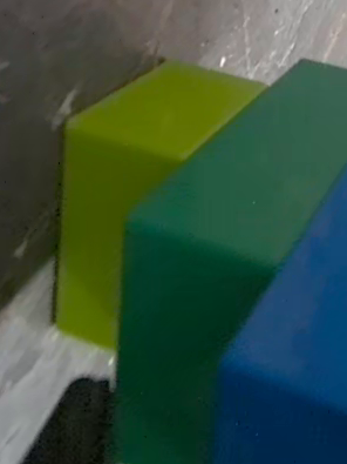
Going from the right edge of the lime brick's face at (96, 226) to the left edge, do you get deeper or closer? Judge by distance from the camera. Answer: deeper
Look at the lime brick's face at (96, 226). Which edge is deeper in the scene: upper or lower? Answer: lower
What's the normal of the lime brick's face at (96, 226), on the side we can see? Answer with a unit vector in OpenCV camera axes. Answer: x=-0.30, y=0.46, z=-0.84
